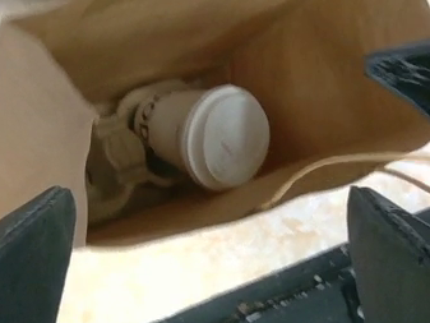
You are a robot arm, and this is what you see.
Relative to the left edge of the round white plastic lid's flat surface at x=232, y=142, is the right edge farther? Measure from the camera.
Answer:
Yep.
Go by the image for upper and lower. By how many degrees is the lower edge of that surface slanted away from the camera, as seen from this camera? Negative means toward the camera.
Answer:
5
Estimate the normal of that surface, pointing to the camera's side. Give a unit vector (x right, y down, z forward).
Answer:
(0.61, 0.09, -0.78)
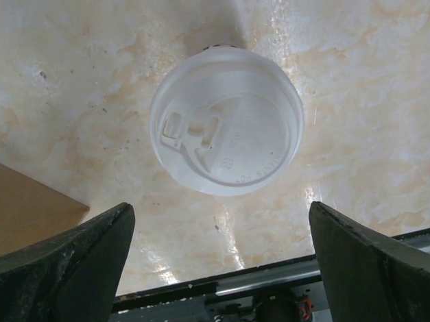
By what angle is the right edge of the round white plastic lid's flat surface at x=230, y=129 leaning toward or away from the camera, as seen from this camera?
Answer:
Away from the camera by 5°.
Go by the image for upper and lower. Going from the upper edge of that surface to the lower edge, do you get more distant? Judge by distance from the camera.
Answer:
Yep.
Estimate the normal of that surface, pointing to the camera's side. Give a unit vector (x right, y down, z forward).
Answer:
(0.04, 0.53, -0.85)
